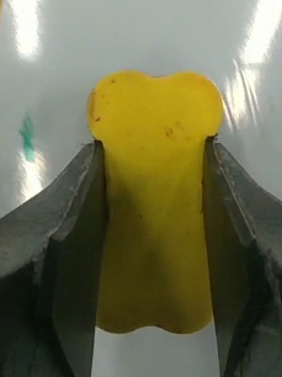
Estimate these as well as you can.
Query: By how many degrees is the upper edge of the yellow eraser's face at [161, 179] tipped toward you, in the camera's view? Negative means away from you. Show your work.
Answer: Normal (right, down, forward): x=-0.02, y=0.13, z=-0.99
Result: 6
